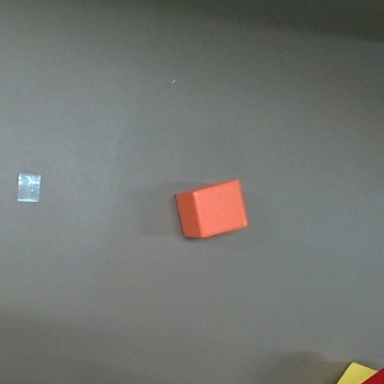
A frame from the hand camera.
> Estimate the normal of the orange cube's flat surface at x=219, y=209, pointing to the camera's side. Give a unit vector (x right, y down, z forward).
[0.38, 0.02, -0.92]
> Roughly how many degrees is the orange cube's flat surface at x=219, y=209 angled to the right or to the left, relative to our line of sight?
25 deg right
